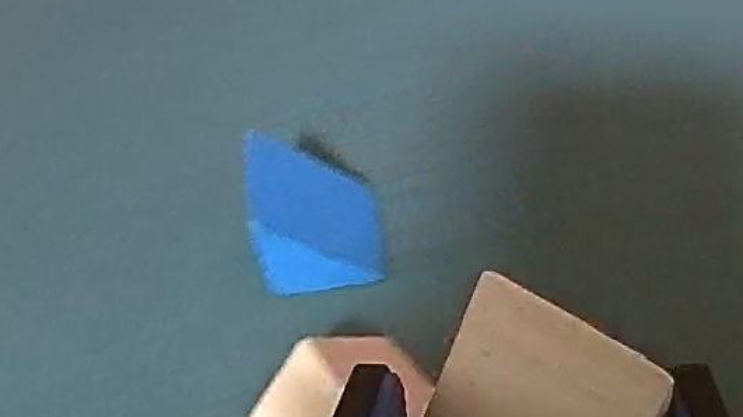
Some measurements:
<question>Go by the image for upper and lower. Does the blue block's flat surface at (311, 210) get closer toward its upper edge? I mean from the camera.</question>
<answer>no</answer>
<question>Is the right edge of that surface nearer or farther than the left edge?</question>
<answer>farther</answer>
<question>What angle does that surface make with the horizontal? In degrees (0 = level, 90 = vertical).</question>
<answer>46°</answer>
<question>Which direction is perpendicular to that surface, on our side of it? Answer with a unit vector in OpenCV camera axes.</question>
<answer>(0.65, -0.55, -0.52)</answer>
